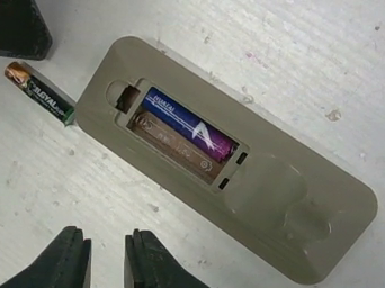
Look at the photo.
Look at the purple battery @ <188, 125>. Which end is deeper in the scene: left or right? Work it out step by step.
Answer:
Ends: left <145, 96>; right <230, 155>
Axis, right to left (right, down, forward): x=-0.81, y=-0.57, z=0.14
Result: Left
